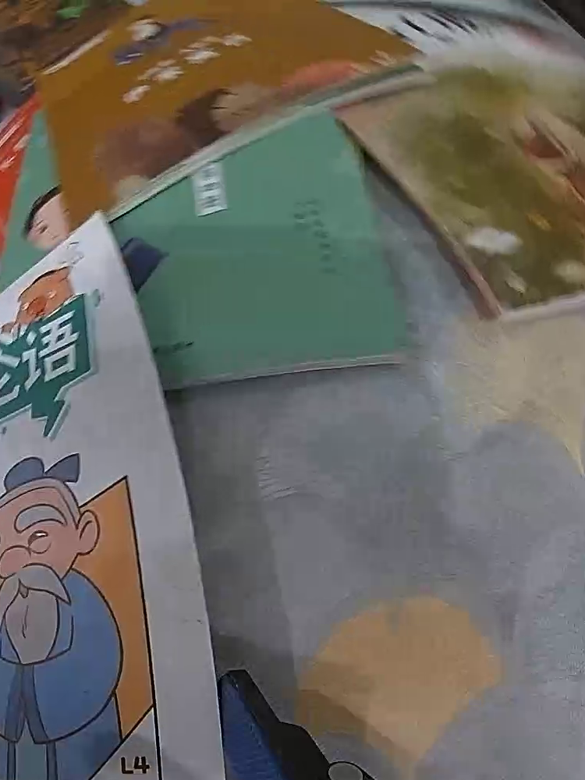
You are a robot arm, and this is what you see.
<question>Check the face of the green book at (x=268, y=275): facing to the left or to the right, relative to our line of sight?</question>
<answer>To the left</answer>
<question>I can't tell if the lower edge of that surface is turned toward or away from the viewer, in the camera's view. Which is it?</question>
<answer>Toward the viewer</answer>
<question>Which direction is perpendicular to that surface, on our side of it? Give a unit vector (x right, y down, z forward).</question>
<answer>[-0.27, -0.34, -0.90]</answer>
